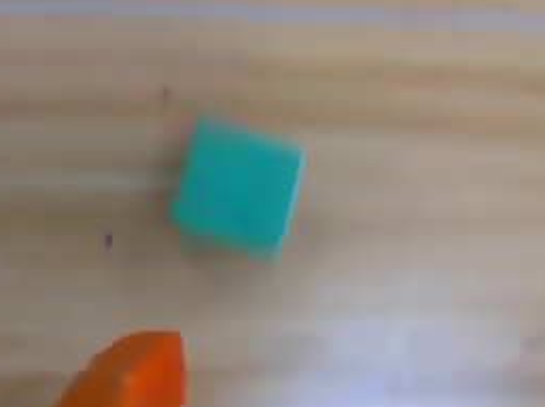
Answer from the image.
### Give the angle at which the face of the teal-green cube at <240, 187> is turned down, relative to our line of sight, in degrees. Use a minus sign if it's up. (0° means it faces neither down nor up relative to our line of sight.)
-6

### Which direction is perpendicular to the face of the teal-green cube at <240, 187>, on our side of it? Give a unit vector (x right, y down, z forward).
[0.03, -0.09, -1.00]

